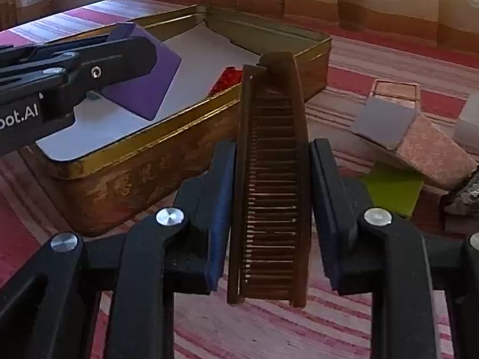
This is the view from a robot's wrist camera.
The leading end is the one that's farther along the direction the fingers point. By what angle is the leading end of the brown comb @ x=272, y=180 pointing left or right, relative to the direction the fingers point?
0 deg

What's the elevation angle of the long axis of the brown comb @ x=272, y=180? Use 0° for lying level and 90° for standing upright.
21 deg

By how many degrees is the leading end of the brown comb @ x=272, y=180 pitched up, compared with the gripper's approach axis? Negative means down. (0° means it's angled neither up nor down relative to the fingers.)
28

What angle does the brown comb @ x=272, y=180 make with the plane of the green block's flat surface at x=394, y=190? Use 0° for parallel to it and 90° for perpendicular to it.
20 deg

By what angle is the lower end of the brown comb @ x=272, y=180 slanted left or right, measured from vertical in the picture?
0 deg

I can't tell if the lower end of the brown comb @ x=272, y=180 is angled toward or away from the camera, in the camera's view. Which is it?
toward the camera

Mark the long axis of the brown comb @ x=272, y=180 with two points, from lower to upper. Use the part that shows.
x=272, y=308 and x=271, y=50

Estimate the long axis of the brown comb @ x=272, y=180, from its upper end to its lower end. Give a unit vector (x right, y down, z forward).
[-0.05, 0.89, -0.46]

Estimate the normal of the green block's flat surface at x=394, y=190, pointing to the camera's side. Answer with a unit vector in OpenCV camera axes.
[-0.02, -0.73, -0.68]

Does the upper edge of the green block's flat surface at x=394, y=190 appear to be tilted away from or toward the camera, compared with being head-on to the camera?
away from the camera

